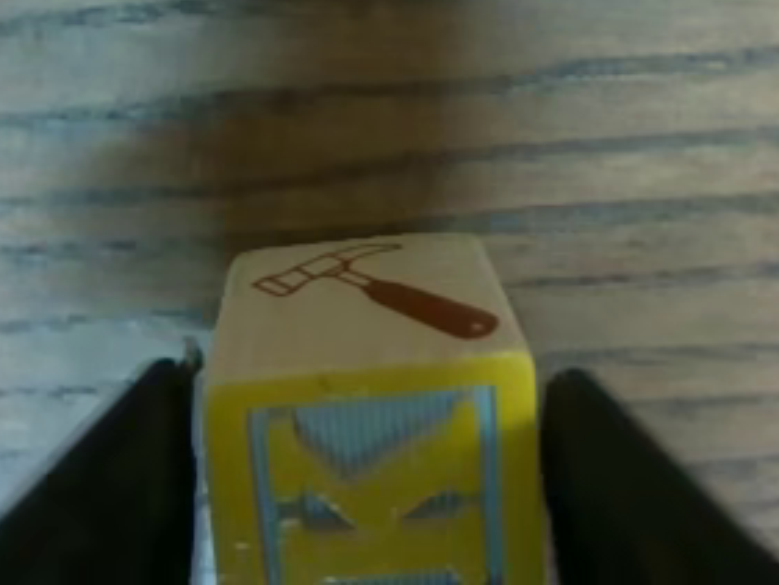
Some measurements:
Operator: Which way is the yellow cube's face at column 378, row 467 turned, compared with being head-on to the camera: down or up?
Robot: Down
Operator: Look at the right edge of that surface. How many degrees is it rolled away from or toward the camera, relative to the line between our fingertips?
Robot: Away from the camera by 5 deg
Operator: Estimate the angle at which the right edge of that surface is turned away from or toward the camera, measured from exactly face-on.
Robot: Away from the camera by 4 deg
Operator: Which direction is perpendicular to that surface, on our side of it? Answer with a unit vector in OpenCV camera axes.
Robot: x=0.08, y=0.30, z=-0.95
